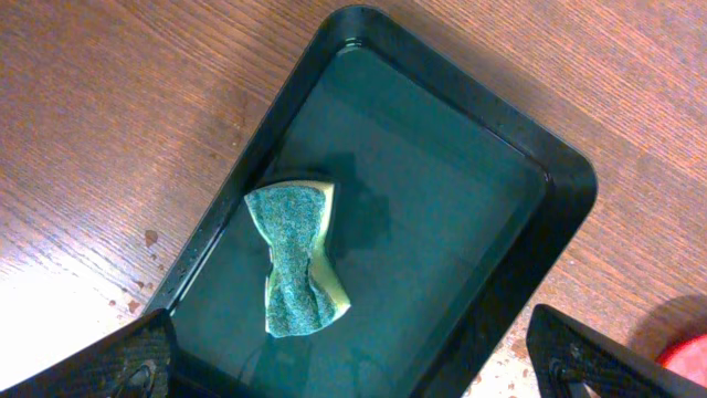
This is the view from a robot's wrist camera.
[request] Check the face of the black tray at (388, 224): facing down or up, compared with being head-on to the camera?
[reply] down
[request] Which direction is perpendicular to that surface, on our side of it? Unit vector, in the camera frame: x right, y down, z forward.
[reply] [0.05, 0.08, -1.00]
